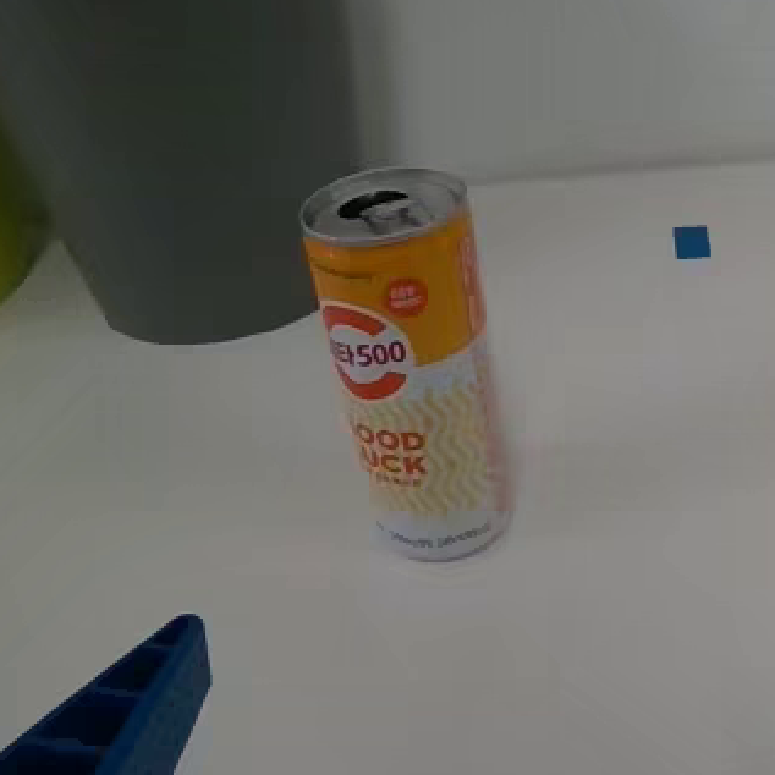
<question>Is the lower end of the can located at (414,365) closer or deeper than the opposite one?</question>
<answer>Deeper.</answer>
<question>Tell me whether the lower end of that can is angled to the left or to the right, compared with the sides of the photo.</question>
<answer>Right.</answer>
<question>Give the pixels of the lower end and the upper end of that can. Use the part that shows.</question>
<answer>(448,561) and (381,168)</answer>
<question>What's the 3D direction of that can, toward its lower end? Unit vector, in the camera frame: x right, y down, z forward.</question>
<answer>x=0.16, y=0.84, z=0.52</answer>
